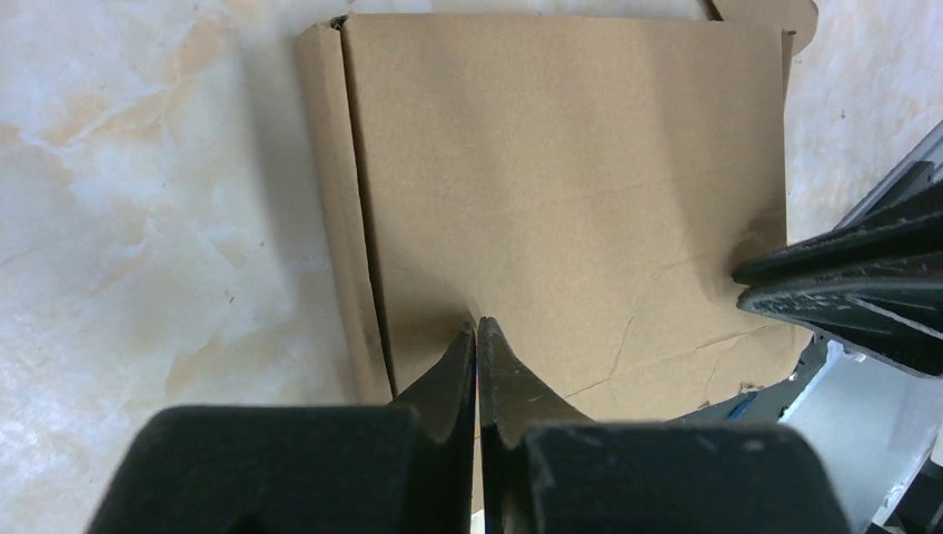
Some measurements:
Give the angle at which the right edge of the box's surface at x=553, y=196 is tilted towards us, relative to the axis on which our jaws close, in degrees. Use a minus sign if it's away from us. -28
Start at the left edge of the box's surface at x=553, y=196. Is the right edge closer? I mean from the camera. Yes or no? no
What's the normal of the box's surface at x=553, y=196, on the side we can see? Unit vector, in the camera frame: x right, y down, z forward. [0.45, 0.15, -0.88]
